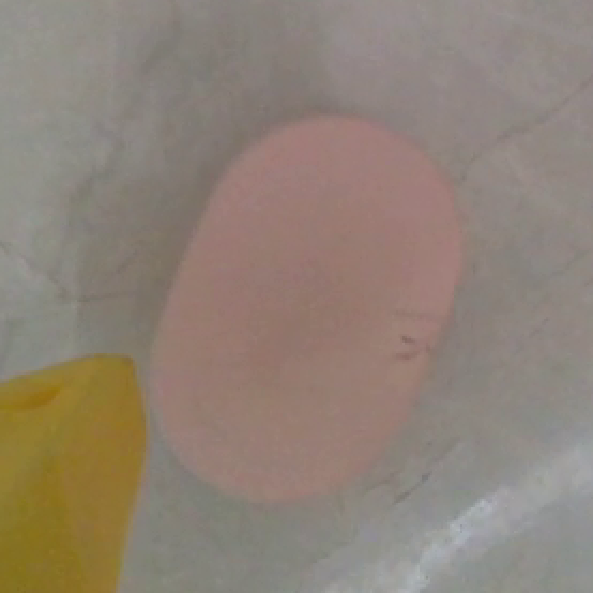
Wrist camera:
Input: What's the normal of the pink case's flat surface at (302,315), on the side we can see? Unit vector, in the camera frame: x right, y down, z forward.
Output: (0.06, 0.30, -0.95)
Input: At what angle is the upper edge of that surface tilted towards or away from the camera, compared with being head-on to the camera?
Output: 19 deg towards the camera
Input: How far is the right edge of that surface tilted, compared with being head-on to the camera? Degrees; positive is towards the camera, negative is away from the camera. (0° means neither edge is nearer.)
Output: -4
